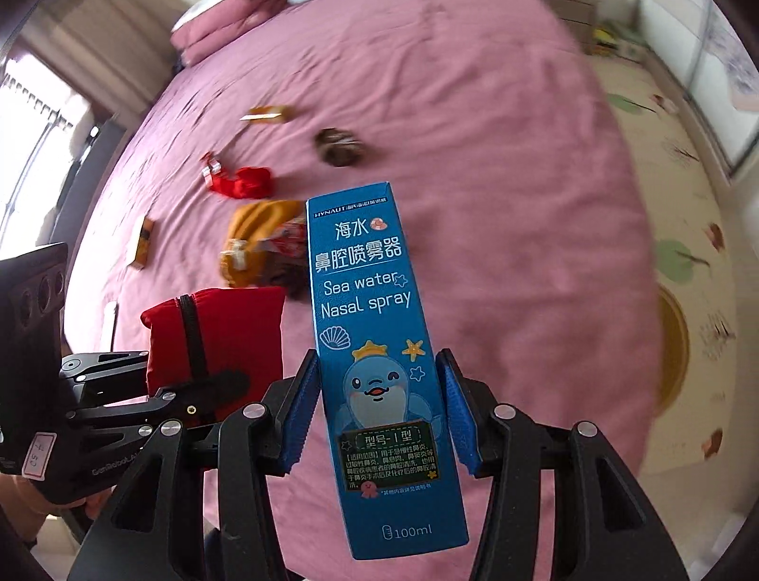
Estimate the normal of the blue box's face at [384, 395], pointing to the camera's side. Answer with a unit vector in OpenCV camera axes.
[-0.13, -0.42, -0.90]
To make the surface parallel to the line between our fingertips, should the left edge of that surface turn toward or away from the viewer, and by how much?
turn it 8° toward the viewer
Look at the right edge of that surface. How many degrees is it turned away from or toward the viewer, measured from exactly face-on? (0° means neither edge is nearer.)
7° toward the viewer
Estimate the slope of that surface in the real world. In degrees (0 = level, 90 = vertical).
14°
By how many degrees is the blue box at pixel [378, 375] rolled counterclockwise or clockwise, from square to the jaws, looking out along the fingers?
14° counterclockwise
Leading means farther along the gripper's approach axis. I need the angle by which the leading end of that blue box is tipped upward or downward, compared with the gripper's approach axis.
47° upward
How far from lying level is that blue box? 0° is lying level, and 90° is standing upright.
6°
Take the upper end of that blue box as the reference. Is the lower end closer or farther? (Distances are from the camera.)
closer
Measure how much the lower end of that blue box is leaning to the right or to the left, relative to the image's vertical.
11° to the right
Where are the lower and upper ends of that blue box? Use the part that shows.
[414, 557] and [345, 189]
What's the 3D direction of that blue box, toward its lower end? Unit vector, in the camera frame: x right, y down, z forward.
[0.18, 0.88, -0.44]
